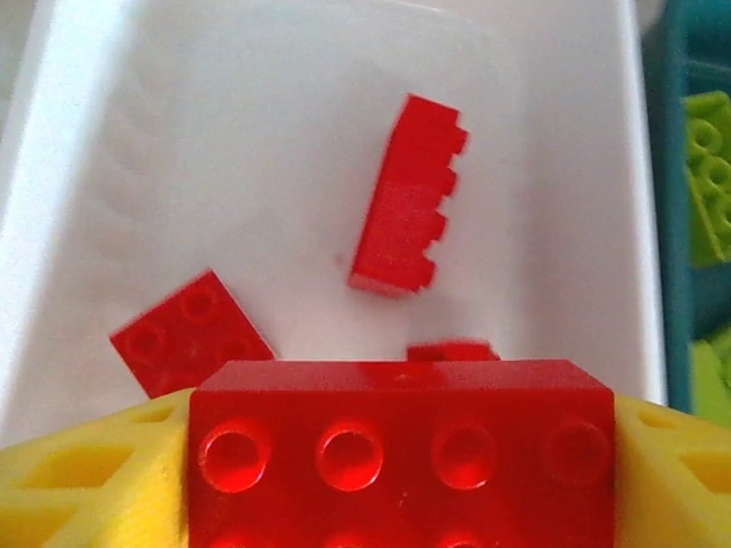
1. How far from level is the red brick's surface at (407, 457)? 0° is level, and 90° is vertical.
8°.
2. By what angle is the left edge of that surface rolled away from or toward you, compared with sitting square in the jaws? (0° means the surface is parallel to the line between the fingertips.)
3° toward me.
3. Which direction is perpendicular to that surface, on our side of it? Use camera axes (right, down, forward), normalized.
(-0.01, -0.04, -1.00)
